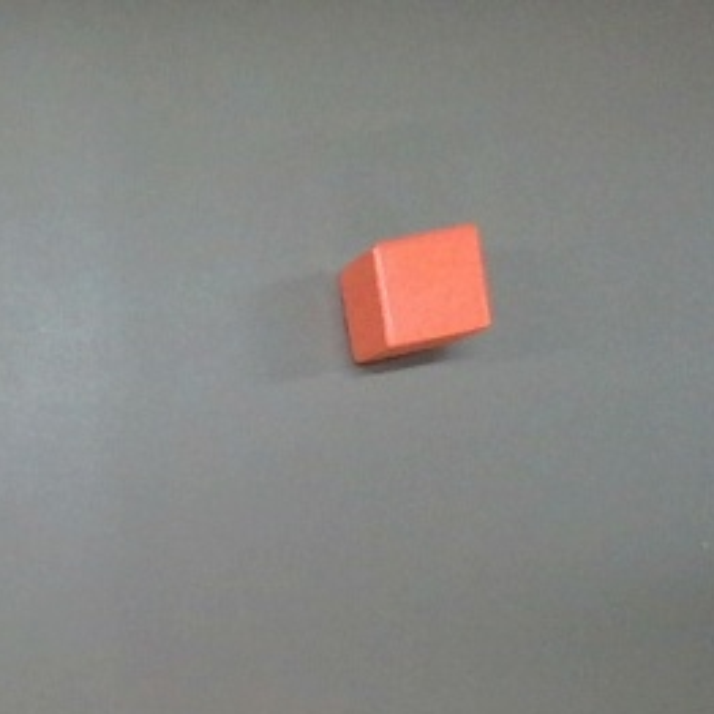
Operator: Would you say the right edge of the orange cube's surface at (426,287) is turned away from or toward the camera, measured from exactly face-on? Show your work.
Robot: Normal (right, down, forward): (0.33, -0.12, -0.94)
Result: away
